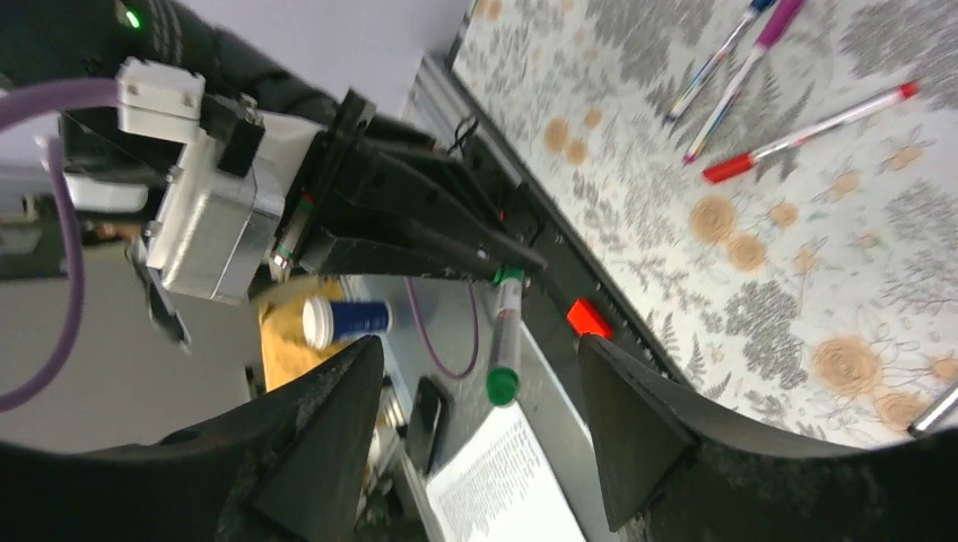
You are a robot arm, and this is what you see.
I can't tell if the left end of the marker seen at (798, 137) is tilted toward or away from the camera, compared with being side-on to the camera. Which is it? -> away
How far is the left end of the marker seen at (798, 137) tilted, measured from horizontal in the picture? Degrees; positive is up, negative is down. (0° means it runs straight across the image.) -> -23
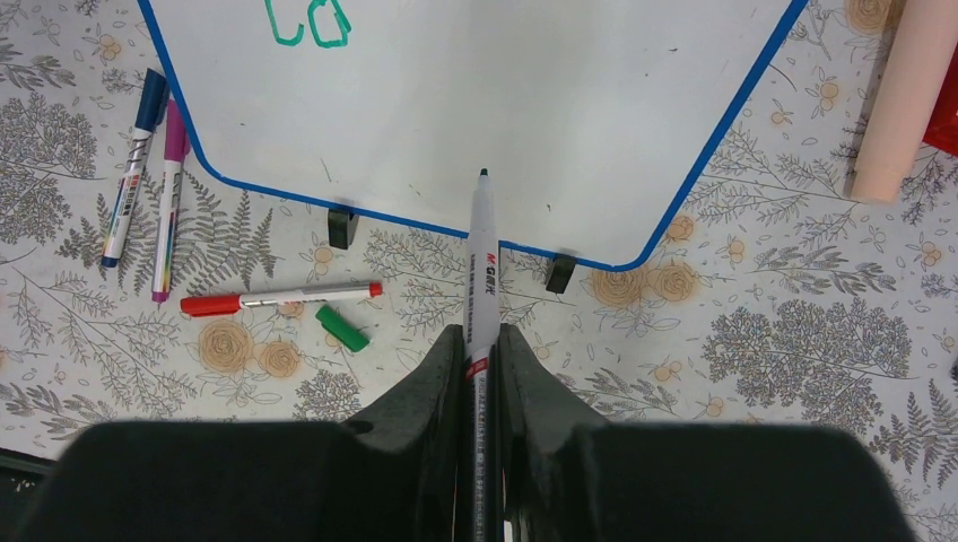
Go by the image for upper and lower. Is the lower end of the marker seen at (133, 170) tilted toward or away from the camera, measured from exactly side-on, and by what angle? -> away by 2°
